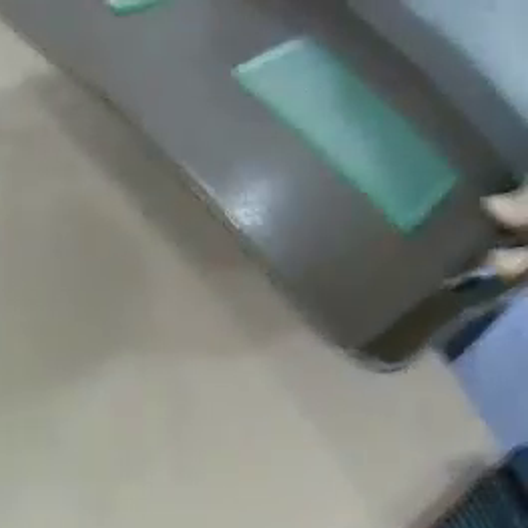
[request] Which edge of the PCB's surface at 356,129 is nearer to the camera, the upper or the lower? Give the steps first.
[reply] Normal (right, down, forward): (0.32, -0.55, -0.77)
Result: Lower
